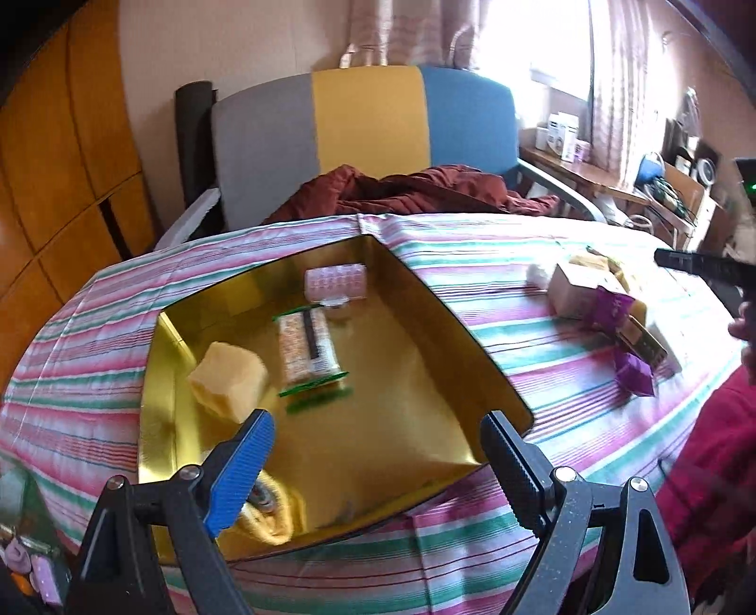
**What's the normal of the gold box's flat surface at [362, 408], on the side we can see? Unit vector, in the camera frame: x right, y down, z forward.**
x=-0.05, y=-0.73, z=-0.68

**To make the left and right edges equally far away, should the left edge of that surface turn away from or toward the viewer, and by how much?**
turn it toward the viewer by 6 deg

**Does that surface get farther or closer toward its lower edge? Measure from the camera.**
closer

